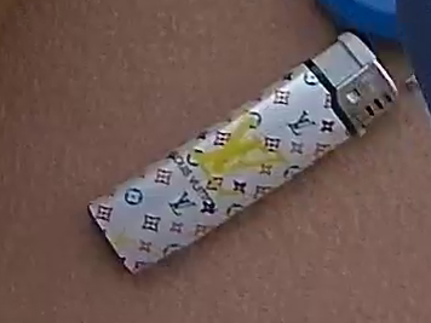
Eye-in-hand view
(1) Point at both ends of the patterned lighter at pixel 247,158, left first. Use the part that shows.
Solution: 108,246 and 379,60
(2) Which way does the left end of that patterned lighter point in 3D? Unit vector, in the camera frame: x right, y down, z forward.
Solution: (-0.82, 0.58, 0.04)
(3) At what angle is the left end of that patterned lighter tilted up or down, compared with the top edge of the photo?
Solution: 34° down
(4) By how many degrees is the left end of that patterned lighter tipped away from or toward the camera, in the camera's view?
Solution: 1° away
